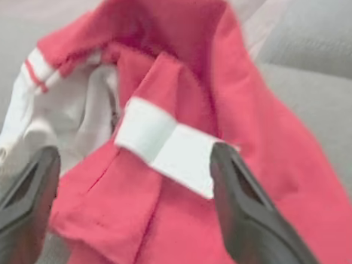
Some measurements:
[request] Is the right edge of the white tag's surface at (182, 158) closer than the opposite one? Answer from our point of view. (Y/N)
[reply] Y
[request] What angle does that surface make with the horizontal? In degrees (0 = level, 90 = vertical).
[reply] 24 degrees
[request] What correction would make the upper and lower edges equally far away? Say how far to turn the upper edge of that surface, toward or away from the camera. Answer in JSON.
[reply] {"turn": "toward", "degrees": 27}
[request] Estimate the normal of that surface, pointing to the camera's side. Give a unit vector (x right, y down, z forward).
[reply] x=-0.22, y=-0.50, z=-0.84
